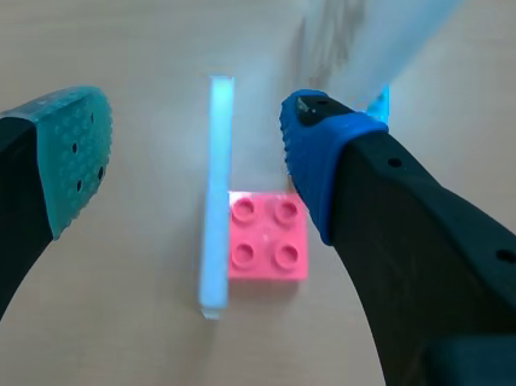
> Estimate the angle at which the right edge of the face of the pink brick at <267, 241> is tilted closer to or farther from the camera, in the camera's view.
Farther by 7 degrees
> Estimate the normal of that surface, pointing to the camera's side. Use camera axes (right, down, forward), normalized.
[0.11, -0.21, -0.97]
